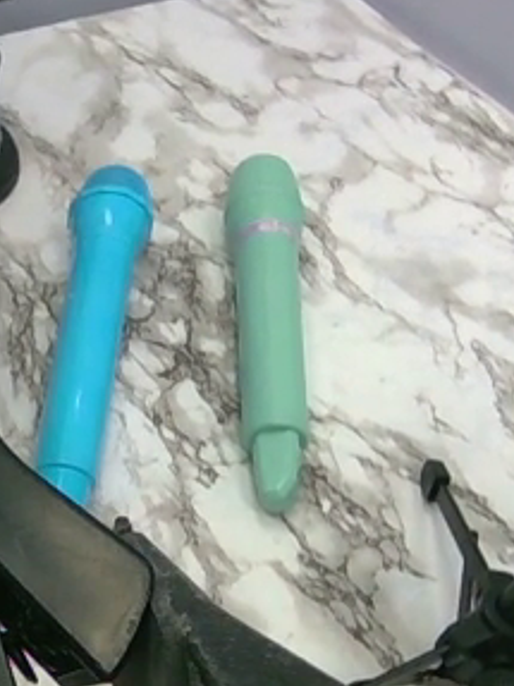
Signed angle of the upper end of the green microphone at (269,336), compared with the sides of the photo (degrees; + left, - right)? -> 3
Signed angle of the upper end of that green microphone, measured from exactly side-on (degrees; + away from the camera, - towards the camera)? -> 41
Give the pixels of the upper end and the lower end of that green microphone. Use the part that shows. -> (258,156) and (279,512)
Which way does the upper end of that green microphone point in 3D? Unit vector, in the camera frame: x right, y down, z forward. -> x=-0.04, y=-0.77, z=0.64
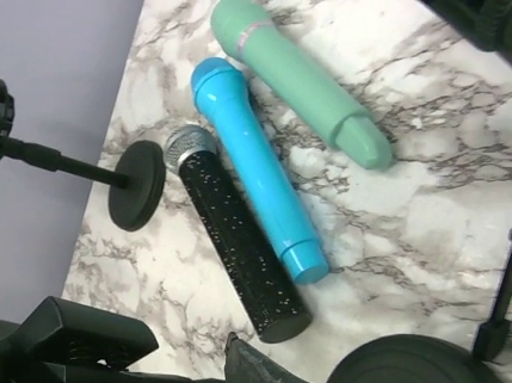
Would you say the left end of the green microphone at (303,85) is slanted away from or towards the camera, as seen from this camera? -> Away
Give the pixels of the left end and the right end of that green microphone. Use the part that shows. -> (217,5) and (387,166)
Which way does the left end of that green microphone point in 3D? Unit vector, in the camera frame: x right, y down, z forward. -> x=-0.46, y=-0.63, z=0.62
